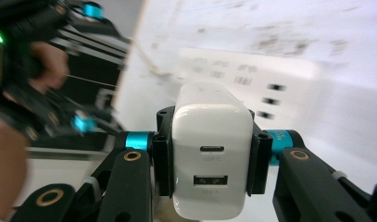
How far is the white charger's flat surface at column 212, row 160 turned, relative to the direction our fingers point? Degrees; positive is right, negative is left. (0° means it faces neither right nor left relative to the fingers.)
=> -3
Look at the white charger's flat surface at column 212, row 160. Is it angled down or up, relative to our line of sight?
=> Down.
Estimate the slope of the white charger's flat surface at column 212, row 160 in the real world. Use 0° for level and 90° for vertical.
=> 56 deg.
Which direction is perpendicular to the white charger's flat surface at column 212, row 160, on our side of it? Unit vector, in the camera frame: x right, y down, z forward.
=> x=-0.01, y=0.25, z=-0.97
